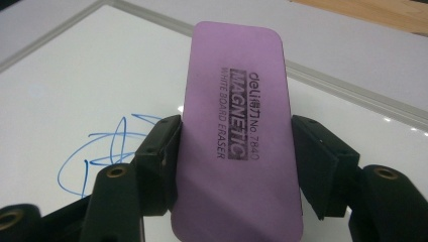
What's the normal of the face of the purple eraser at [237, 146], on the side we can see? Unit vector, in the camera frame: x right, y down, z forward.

[0.06, -0.28, -0.96]

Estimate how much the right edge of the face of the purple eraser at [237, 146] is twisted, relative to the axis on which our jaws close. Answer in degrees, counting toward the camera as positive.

-3

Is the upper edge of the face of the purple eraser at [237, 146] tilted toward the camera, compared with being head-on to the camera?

no

